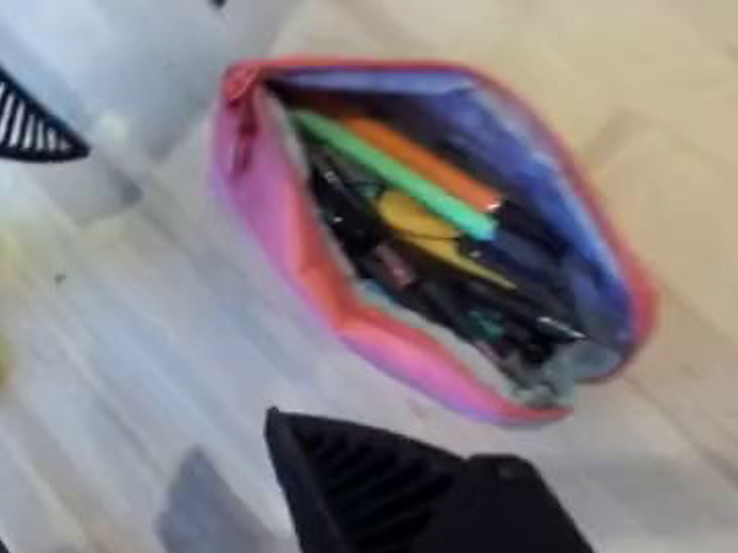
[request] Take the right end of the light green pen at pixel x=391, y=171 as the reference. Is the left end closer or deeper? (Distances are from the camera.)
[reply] deeper
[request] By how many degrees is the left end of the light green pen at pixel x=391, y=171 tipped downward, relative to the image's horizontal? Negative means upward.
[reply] -32
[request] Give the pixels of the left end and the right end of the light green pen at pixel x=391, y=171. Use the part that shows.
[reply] x=294, y=110 and x=493, y=235
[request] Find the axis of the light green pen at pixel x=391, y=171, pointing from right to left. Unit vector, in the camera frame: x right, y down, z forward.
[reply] x=-0.80, y=-0.59, z=0.11
